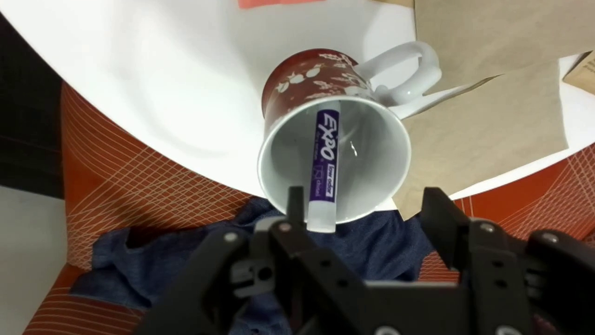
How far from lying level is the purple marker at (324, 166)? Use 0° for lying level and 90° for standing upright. 49 degrees
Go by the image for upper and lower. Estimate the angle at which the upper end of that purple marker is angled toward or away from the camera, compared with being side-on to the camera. Away by 16 degrees
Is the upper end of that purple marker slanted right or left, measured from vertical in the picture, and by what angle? Right by 3 degrees
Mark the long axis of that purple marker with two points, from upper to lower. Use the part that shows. (328, 100) and (320, 232)
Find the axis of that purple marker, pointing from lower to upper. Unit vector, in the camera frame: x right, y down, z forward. (0.08, -0.96, 0.25)
